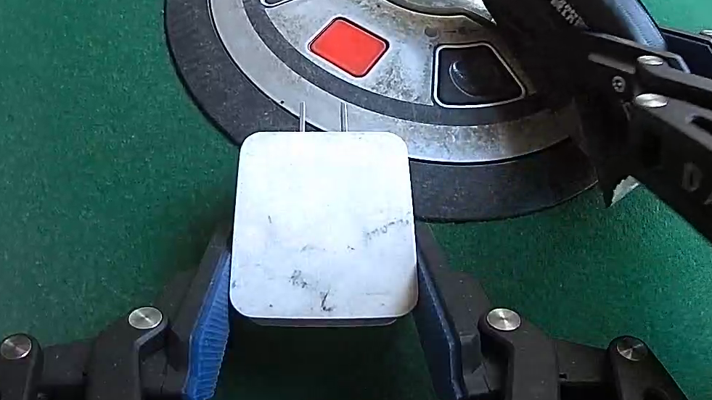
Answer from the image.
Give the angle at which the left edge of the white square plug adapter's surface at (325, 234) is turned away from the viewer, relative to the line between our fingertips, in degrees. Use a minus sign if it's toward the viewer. 1
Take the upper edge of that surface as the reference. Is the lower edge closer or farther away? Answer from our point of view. closer
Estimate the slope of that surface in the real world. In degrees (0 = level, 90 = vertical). 2 degrees
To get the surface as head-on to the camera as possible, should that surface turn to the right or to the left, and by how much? turn it 1 degree left
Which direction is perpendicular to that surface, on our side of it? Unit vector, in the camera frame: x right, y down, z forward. [0.08, -0.33, -0.94]
